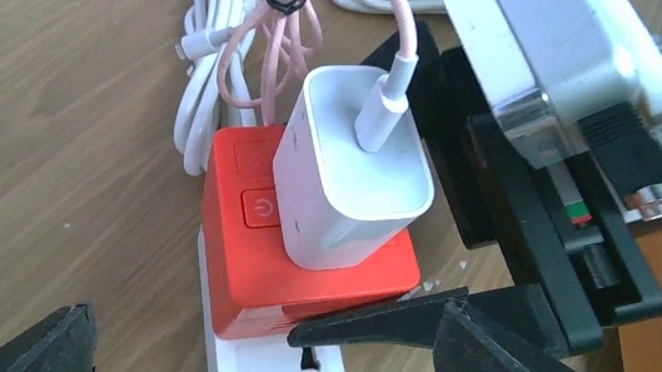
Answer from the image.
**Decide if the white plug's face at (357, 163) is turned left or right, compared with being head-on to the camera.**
Right.

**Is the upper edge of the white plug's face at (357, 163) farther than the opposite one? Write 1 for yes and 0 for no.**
1

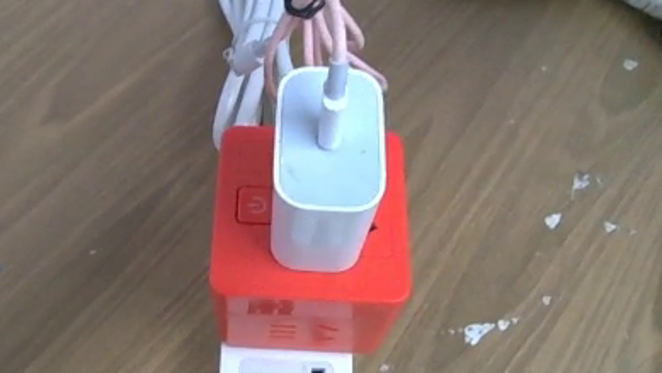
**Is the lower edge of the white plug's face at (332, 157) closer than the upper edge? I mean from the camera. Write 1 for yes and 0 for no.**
1

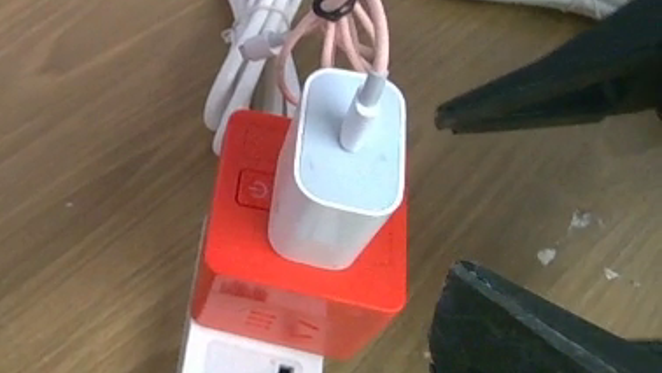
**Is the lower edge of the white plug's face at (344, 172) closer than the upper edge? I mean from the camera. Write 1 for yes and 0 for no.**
1

